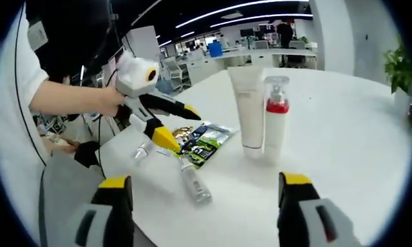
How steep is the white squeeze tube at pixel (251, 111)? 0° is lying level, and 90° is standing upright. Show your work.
Ends: upper (246, 65); lower (252, 158)
Axis, lower to upper (right, down, forward): [-0.20, -0.86, -0.47]
Up: [-0.22, -0.83, -0.51]
Result: 87°
